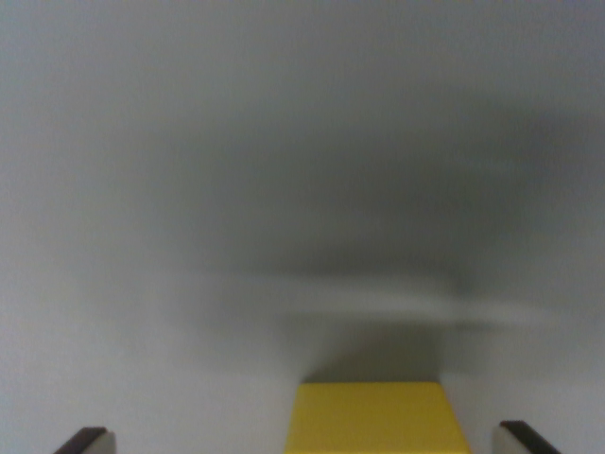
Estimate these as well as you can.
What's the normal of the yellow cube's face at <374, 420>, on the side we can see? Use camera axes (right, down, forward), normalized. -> (-0.04, -0.99, -0.14)
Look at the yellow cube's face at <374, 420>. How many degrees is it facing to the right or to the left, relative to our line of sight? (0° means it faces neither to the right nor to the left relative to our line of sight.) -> left by 1 degree
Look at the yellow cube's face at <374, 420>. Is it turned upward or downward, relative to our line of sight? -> up
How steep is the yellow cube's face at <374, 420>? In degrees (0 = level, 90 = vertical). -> 89 degrees
